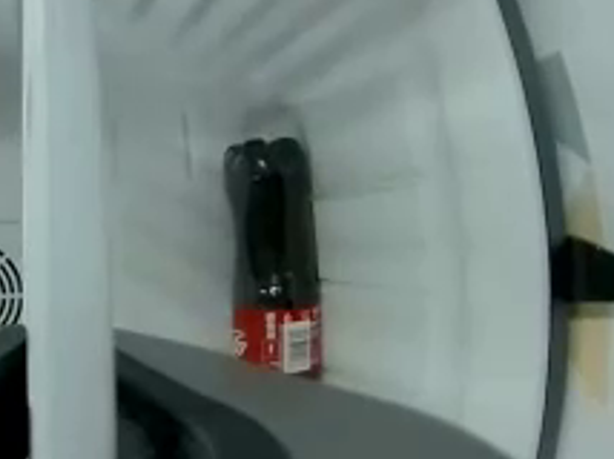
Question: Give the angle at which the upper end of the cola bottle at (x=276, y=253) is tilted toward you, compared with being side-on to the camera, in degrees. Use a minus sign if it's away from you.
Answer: -2

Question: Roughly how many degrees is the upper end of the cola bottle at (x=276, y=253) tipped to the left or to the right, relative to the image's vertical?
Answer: 3° left.

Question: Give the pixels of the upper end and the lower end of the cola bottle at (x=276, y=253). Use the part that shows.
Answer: (x=265, y=137) and (x=279, y=374)

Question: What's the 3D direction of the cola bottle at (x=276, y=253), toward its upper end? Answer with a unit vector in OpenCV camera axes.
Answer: [-0.08, -0.99, 0.08]

